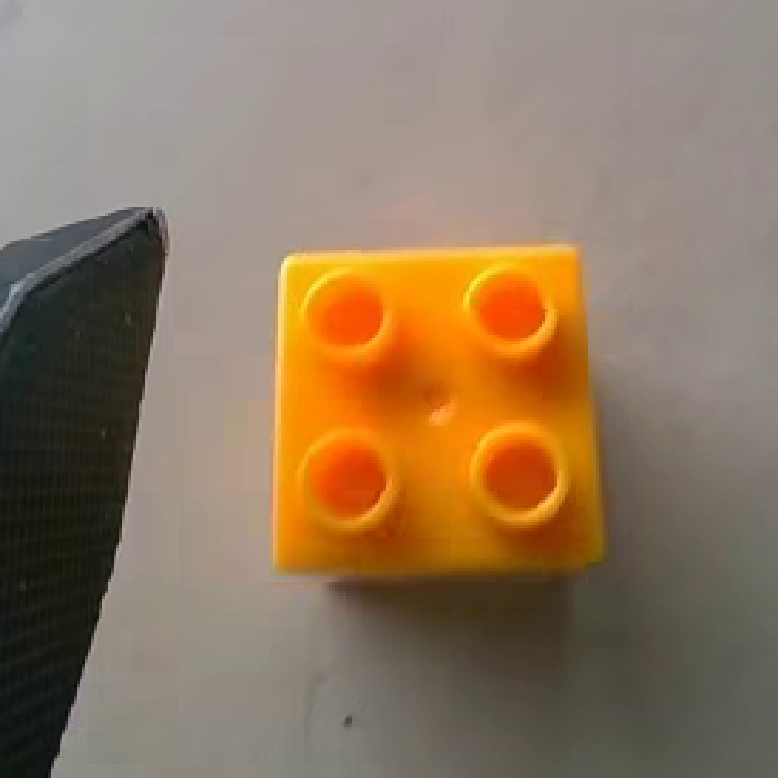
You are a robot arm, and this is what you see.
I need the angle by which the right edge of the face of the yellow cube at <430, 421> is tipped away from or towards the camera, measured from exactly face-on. 1° towards
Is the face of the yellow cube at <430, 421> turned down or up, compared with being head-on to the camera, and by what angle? 10° up
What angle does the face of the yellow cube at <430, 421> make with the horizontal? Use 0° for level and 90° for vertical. 5°
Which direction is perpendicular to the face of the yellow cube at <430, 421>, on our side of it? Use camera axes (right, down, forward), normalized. x=-0.05, y=-0.20, z=-0.98
